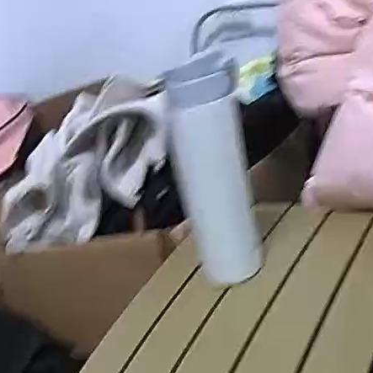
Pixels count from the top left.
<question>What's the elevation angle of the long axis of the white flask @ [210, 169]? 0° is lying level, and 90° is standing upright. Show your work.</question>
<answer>Ends: upper [194, 54]; lower [236, 284]
Axis, lower to upper (right, down, forward): [-0.25, -0.90, -0.34]
Up: [-0.27, -0.90, -0.34]
Result: 89°</answer>
